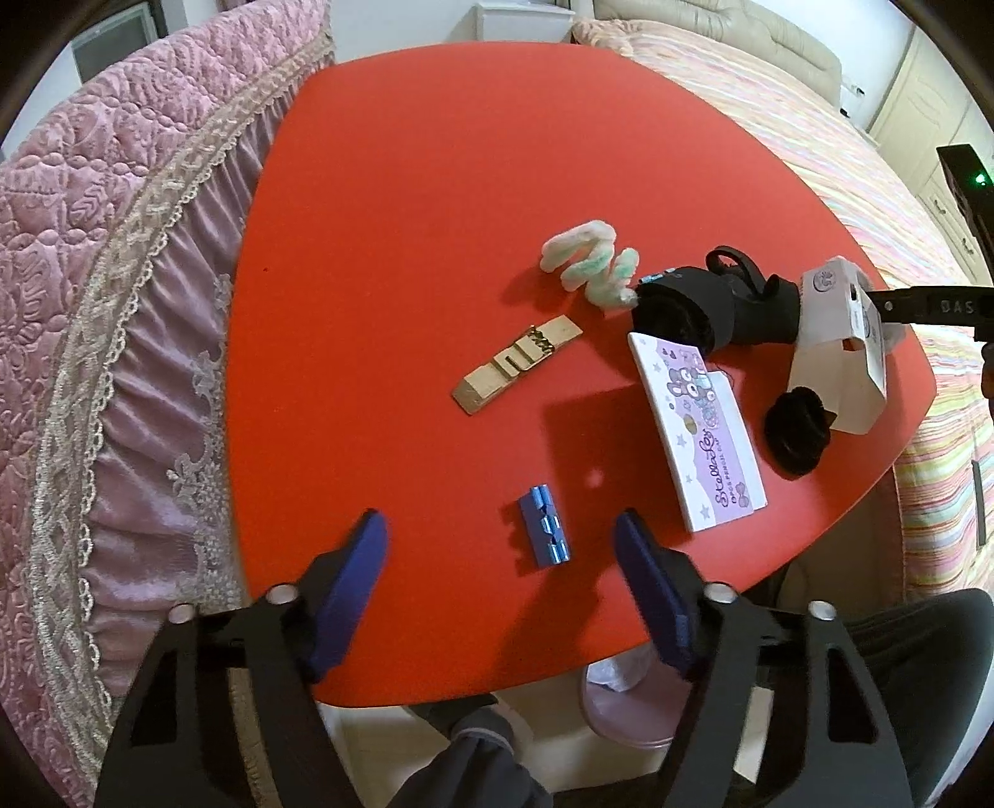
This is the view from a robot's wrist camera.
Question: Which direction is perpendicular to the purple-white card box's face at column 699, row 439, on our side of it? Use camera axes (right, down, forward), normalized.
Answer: x=0.38, y=-0.45, z=-0.81

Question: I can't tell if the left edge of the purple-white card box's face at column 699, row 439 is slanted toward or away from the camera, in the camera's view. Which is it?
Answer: toward

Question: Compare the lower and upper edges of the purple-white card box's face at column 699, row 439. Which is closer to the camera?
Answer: lower

